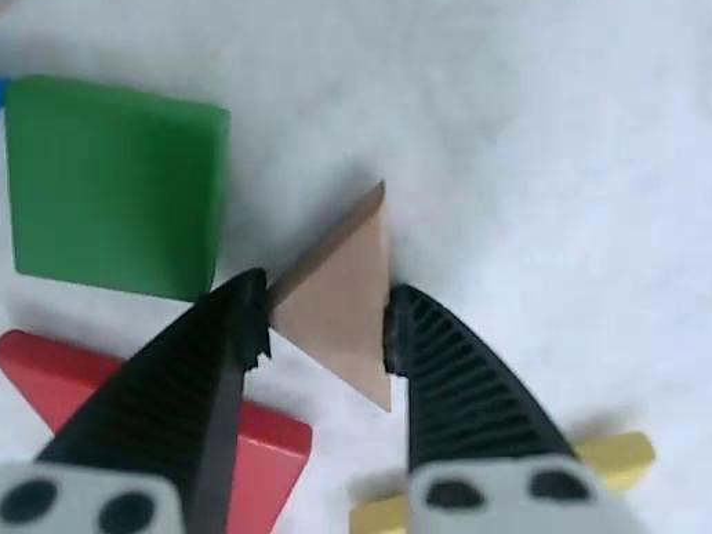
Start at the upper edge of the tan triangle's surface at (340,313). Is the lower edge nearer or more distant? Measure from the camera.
More distant.
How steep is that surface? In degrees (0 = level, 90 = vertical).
6°.
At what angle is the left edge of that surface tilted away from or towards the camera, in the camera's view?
5° away.
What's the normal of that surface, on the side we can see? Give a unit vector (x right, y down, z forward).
x=-0.05, y=0.51, z=-0.86
